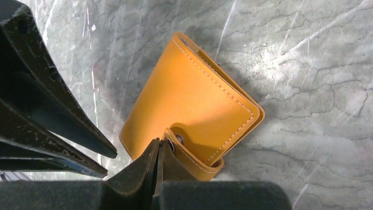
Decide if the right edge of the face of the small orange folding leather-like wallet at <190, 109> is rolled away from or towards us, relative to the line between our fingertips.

Towards us.

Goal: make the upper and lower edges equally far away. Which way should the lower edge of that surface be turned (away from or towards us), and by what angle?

Turn it 7 deg towards us.

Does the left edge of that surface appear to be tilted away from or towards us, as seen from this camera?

Away from us.

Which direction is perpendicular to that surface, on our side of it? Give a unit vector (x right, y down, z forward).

x=-0.60, y=0.08, z=-0.80

